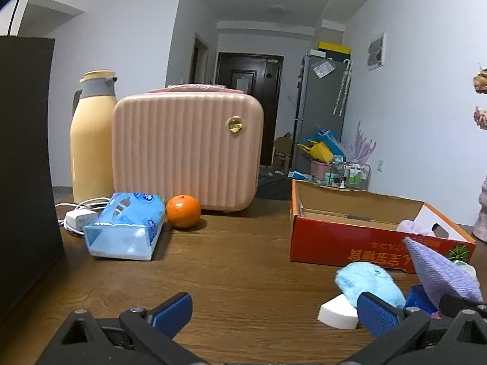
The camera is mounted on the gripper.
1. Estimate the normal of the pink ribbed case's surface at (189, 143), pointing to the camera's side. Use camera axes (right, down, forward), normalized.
x=-0.04, y=0.25, z=-0.97
